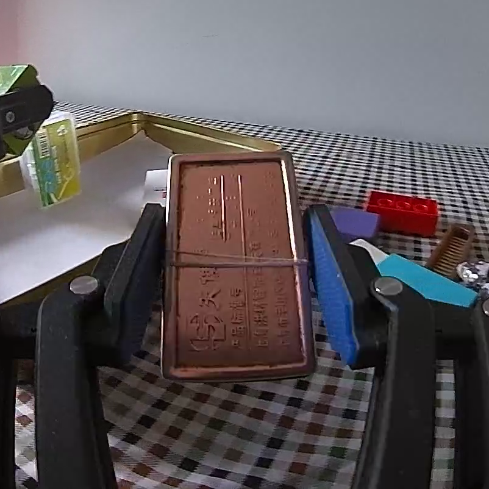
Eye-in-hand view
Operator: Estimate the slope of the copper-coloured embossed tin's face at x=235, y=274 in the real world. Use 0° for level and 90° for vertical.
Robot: 33°
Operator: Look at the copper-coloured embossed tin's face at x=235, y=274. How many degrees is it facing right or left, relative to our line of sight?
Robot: 1° left
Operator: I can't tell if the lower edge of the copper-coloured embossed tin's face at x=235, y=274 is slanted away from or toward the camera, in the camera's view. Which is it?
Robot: Toward
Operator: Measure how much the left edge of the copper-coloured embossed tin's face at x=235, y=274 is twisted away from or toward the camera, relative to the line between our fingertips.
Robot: 2° away
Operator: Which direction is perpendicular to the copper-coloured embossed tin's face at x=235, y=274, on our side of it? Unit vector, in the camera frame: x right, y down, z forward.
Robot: x=0.00, y=-0.37, z=-0.93
